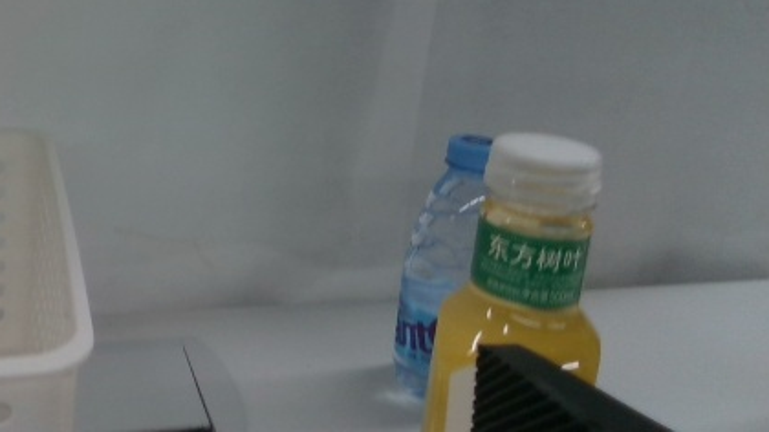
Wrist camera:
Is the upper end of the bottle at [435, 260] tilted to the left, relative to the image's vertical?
No
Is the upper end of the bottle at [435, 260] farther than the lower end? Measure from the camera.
No
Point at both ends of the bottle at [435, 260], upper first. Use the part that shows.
[474, 134] and [395, 389]
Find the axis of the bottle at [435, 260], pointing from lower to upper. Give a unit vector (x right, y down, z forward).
[0.29, -0.94, -0.18]
